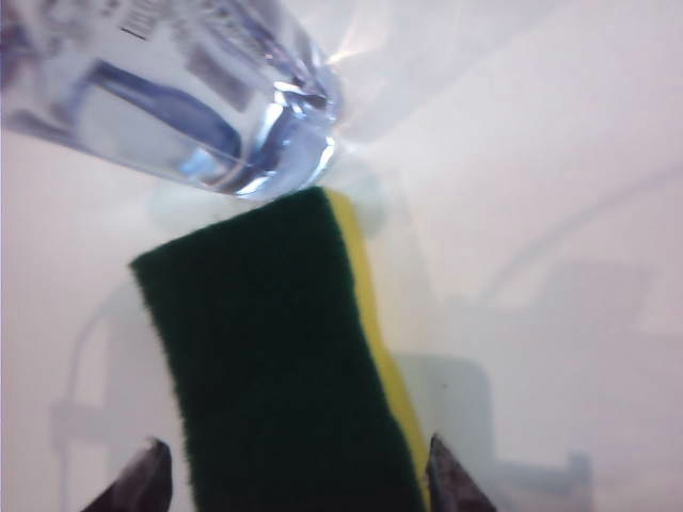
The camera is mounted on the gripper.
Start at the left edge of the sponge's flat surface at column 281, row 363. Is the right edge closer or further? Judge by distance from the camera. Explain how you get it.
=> Normal (right, down, forward): (-0.32, -0.02, -0.95)
Result: Closer.
